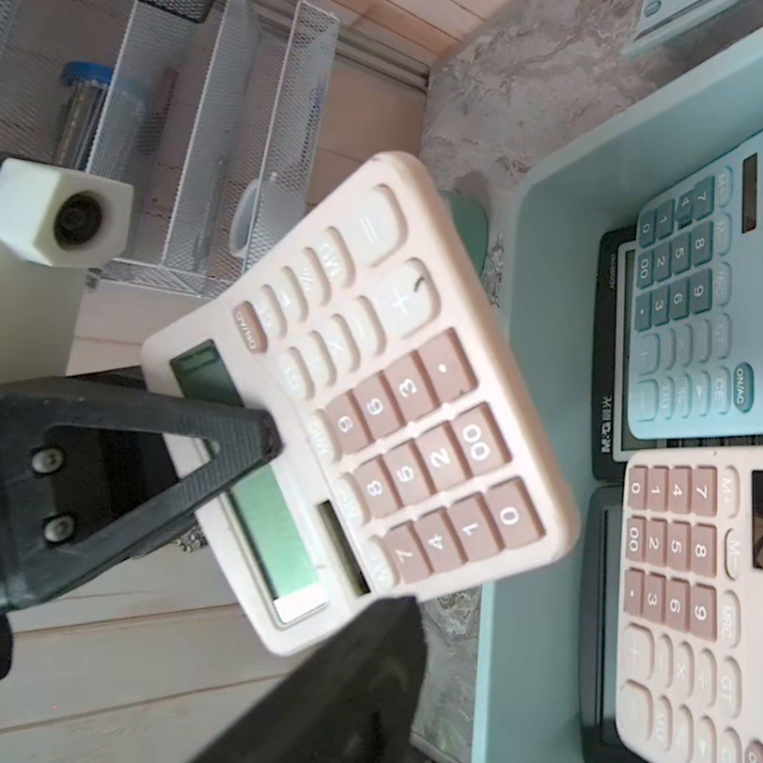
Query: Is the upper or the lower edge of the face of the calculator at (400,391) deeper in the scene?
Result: lower
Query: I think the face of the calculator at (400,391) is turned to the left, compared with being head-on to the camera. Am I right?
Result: yes
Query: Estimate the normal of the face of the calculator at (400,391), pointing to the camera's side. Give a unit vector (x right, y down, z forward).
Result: x=-0.73, y=0.26, z=-0.64
